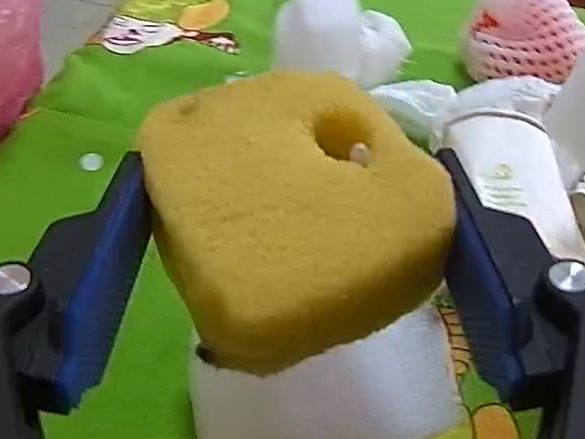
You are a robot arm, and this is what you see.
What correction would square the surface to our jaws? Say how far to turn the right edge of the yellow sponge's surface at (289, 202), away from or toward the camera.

turn it away from the camera by 1°

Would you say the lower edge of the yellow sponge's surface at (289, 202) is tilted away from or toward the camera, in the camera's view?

toward

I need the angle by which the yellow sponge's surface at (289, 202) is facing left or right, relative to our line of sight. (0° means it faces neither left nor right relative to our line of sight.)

0°

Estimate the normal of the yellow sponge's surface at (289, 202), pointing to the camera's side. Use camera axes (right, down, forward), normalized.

[0.00, -0.67, -0.75]

